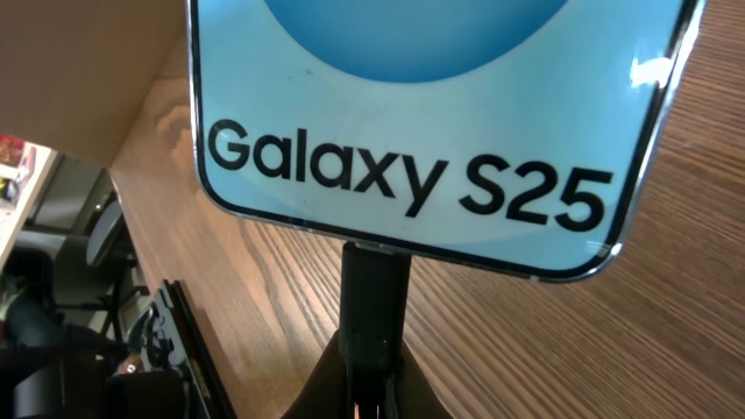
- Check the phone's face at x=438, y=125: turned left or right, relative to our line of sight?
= left
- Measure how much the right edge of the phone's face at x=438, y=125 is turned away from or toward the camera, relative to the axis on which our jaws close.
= toward by 18 deg
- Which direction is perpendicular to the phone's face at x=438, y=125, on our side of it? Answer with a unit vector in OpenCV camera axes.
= x=-0.30, y=0.23, z=-0.92
